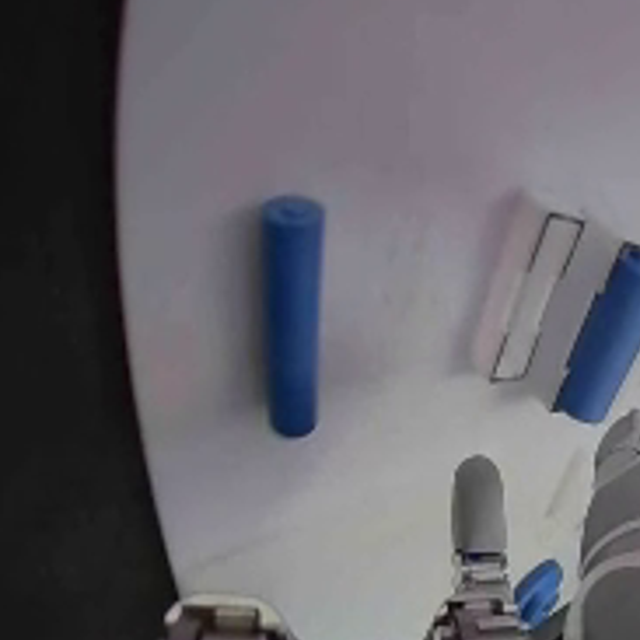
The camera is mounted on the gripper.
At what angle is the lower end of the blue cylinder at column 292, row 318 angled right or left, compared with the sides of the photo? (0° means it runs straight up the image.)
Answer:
Right by 1 deg
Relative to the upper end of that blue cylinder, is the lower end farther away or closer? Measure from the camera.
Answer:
Farther away
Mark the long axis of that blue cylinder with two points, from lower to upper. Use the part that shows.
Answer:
column 296, row 436 and column 294, row 197
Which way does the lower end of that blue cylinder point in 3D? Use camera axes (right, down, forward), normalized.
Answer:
x=-0.01, y=0.86, z=0.50
